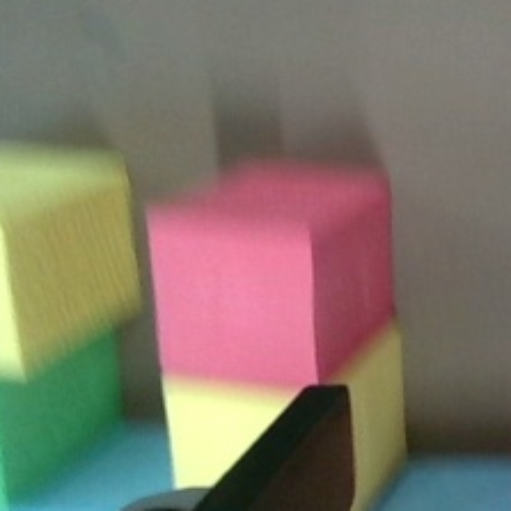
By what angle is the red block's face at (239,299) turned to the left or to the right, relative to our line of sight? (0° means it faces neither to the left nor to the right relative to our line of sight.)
left by 33°
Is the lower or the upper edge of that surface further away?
lower
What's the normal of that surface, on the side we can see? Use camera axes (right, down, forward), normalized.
x=-0.50, y=0.32, z=-0.80
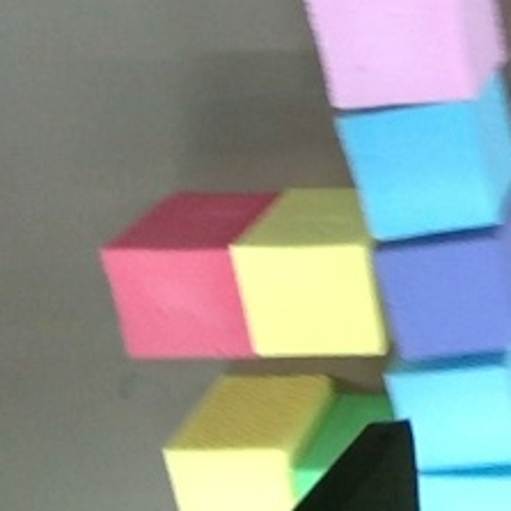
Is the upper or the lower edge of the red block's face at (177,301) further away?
lower
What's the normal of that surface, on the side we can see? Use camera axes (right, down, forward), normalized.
x=-0.42, y=0.47, z=-0.78
